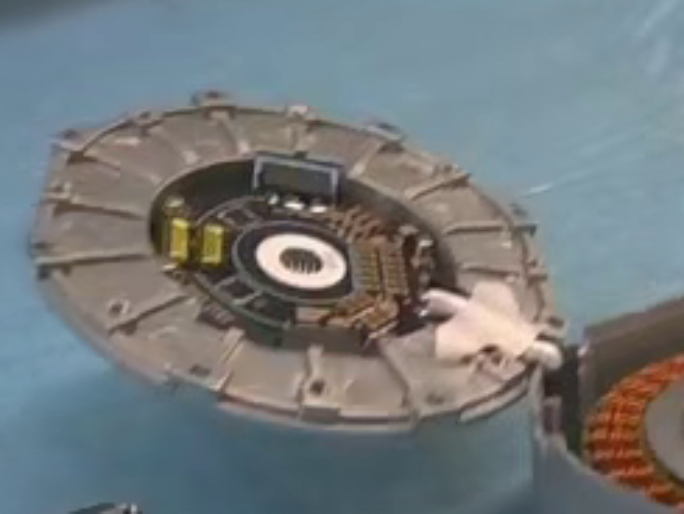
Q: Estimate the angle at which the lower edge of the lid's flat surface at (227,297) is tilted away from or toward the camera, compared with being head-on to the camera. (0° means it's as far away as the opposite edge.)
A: 42 degrees toward the camera
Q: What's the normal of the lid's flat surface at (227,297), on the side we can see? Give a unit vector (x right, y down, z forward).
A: (0.18, -0.69, -0.70)
